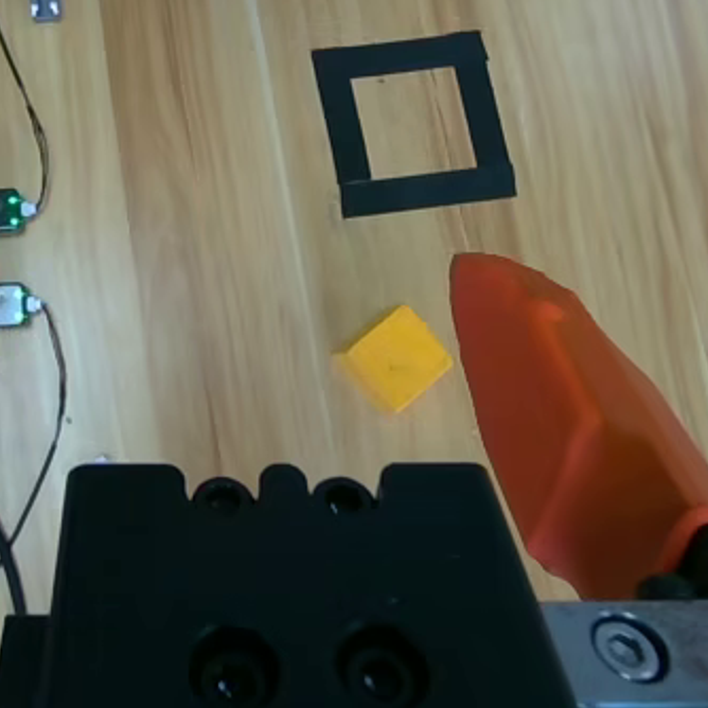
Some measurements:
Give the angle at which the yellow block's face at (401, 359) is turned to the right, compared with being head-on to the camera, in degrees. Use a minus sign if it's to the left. 16
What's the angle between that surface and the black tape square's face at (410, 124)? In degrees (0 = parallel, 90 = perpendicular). 1 degree.
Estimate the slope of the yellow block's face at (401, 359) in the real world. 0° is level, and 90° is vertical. 1 degree.
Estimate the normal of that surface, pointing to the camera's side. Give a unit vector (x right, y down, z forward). [0.22, -0.04, -0.97]
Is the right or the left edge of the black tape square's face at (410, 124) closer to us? The left edge.
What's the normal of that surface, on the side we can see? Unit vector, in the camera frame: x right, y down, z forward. [0.23, -0.05, -0.97]
